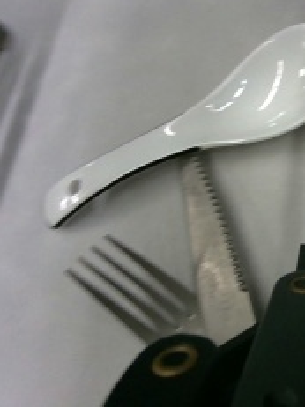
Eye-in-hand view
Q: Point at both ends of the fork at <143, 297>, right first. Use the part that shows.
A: <205, 330> and <74, 262>
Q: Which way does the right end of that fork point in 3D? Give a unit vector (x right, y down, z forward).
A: x=0.74, y=0.37, z=-0.57
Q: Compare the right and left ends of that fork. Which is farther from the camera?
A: The left end.
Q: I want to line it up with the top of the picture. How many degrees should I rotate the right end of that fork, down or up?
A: Turn it up by 27 deg.
